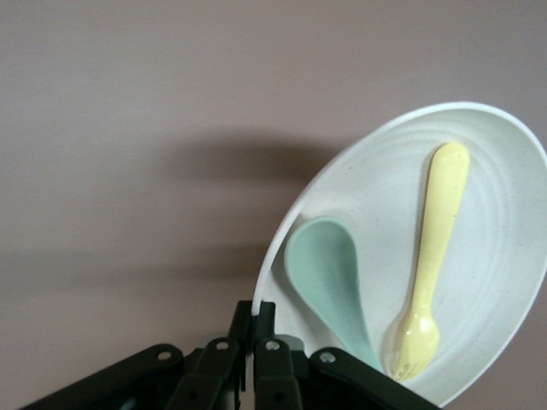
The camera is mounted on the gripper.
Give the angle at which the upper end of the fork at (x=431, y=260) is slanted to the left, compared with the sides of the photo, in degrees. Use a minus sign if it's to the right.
-11
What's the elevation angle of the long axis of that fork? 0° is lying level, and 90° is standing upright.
6°
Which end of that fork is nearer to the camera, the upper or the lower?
upper
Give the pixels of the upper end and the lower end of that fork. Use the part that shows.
(x=453, y=142) and (x=407, y=384)
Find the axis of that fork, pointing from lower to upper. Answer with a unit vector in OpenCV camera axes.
x=0.03, y=-0.96, z=-0.28
